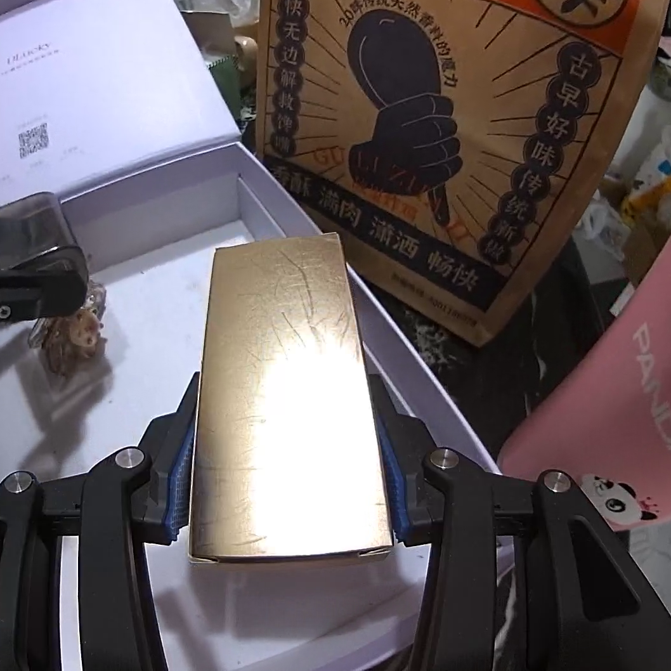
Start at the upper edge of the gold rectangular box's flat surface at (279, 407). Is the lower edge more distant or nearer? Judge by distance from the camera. nearer
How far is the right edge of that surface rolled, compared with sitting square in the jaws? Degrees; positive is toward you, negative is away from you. 5
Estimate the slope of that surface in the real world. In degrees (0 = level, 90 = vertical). 6°
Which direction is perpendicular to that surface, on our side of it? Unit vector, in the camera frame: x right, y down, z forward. x=0.01, y=-0.55, z=-0.84
